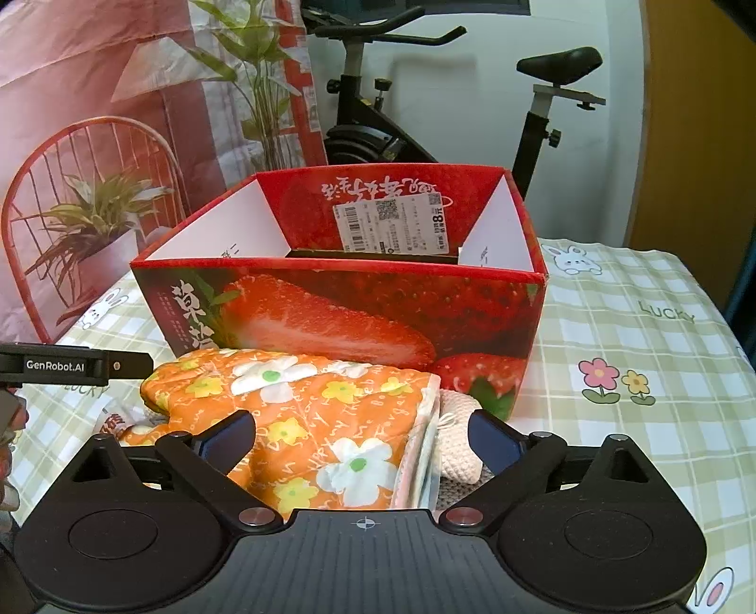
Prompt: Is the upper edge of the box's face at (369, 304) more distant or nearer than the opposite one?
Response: nearer

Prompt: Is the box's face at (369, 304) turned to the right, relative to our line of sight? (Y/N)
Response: N

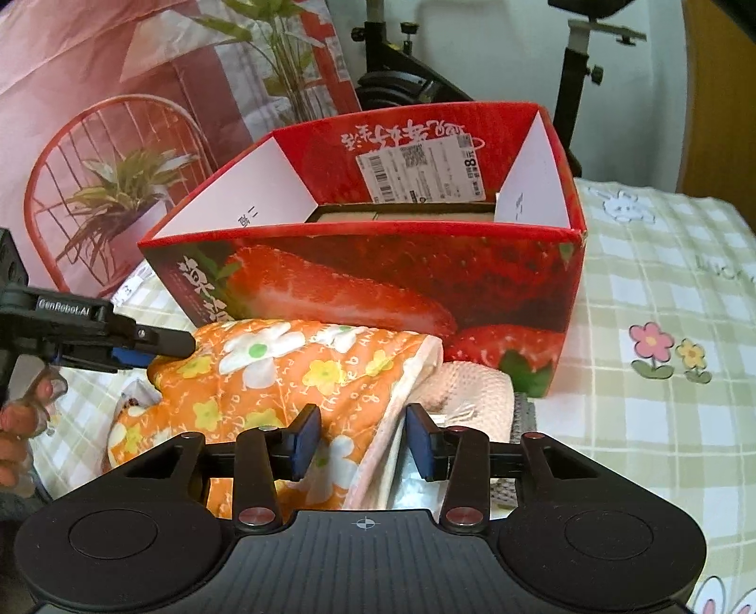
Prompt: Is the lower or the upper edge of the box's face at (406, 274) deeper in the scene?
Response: the lower edge

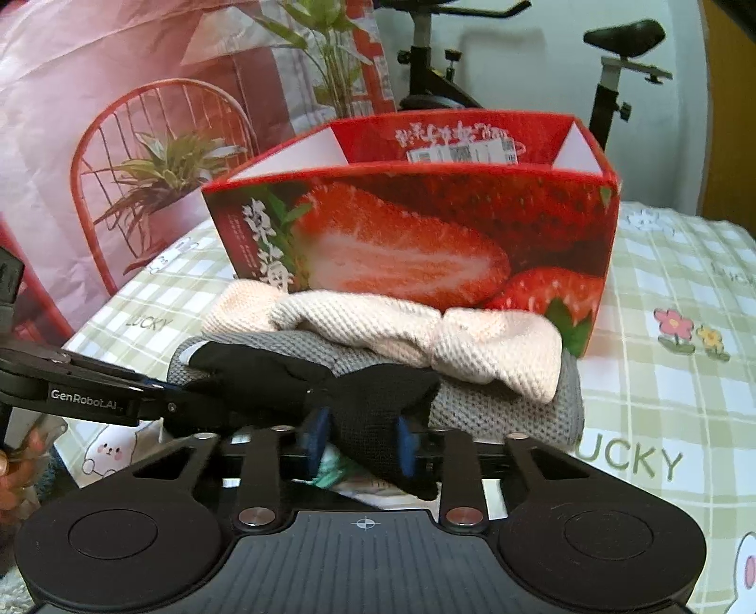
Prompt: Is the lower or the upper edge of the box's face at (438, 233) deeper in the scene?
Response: the lower edge

